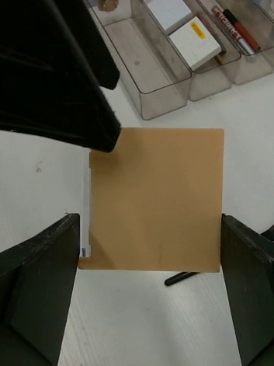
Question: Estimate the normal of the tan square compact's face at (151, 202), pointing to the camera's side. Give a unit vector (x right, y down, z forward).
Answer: (-0.12, 0.09, -0.99)

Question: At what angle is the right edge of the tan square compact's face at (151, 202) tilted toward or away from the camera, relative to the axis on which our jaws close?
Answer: toward the camera by 4 deg

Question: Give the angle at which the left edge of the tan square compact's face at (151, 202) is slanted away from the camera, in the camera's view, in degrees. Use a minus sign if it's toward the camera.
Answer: 4

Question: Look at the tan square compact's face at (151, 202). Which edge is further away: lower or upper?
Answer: the lower edge

